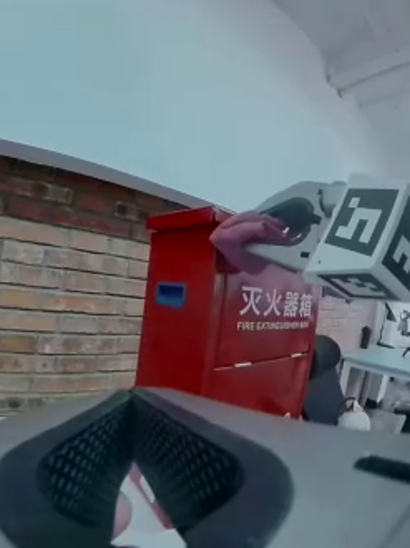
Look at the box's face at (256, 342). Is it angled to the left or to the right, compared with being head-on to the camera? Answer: Right.
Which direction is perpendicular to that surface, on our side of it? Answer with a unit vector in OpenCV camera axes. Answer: x=0.66, y=0.04, z=-0.75
